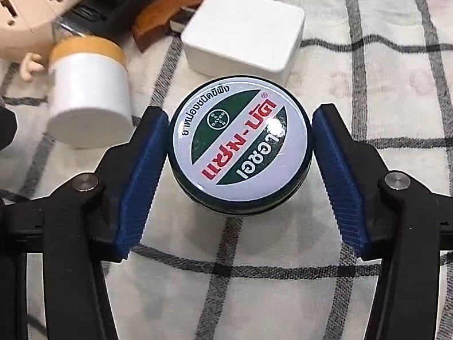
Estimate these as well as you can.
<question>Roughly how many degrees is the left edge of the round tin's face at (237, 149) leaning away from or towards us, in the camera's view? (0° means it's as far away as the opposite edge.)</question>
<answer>2 degrees away.</answer>
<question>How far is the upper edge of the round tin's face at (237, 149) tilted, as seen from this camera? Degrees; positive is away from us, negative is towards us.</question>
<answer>20</answer>
